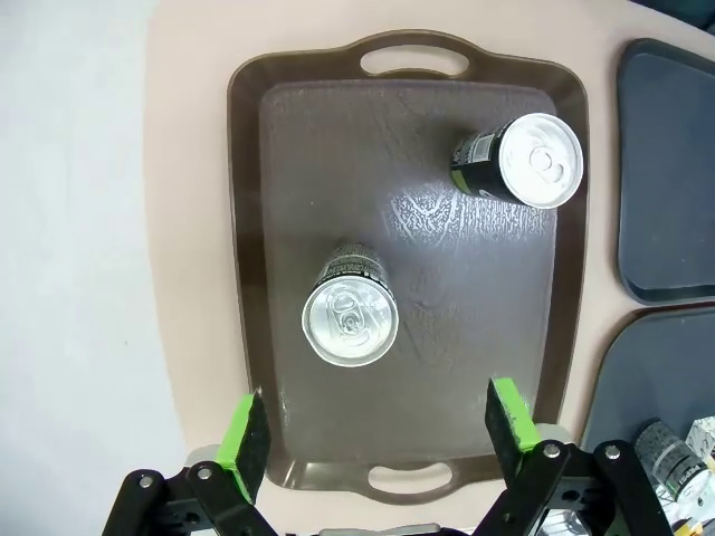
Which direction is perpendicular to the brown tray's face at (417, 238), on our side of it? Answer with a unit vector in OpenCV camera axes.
[-0.01, 0.22, -0.97]
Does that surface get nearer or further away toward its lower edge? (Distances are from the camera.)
further away
